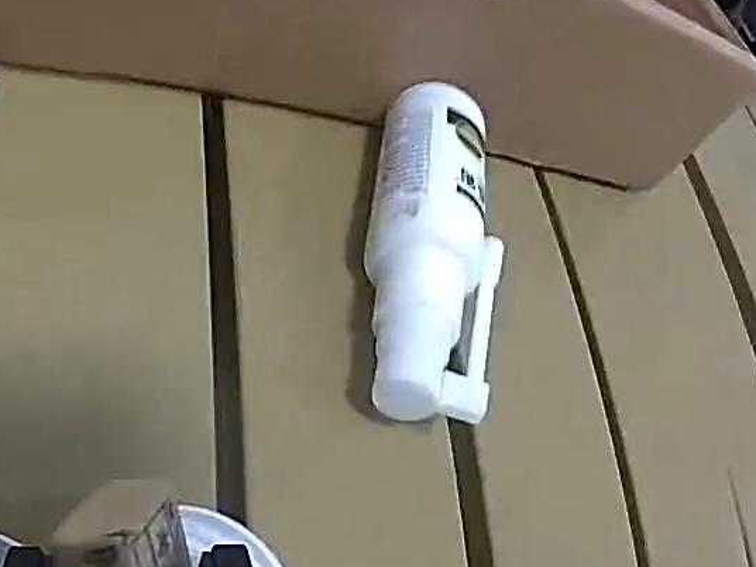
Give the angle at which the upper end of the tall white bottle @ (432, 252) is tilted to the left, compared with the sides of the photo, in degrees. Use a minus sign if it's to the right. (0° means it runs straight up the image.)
0
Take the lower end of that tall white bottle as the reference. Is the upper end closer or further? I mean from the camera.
further
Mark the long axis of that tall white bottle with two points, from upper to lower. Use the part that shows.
(428, 83) and (427, 421)
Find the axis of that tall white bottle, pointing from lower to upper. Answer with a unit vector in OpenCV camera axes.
x=0.05, y=-0.85, z=0.52
